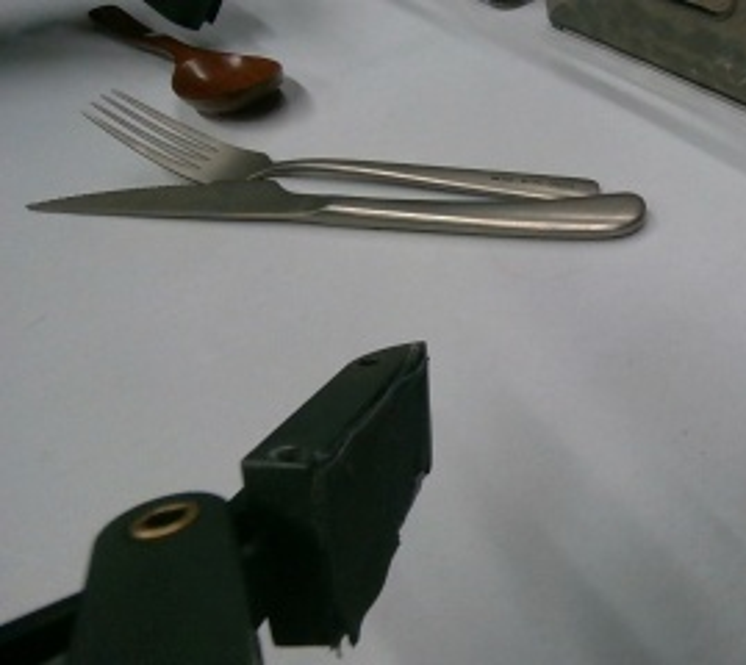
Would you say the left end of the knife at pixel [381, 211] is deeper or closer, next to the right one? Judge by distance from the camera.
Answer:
deeper
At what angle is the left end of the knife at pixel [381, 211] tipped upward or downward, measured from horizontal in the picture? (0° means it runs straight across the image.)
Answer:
3° up
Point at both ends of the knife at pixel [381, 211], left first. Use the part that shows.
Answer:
[27, 193] and [643, 225]
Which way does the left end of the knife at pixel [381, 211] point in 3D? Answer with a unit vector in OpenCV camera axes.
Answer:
[-0.86, -0.09, 0.50]
